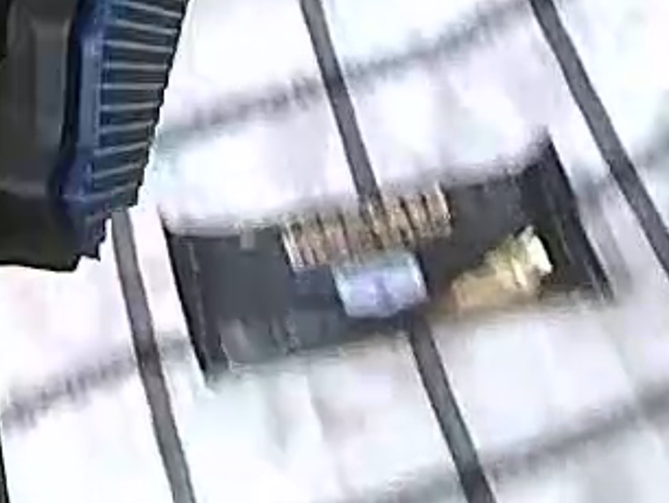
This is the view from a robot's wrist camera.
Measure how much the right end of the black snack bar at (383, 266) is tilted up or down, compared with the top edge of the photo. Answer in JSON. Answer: {"direction": "up", "degrees": 16}
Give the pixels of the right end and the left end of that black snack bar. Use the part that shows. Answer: (581, 204) and (181, 315)
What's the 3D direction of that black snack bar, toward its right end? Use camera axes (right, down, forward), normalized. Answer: x=0.96, y=-0.29, z=-0.02
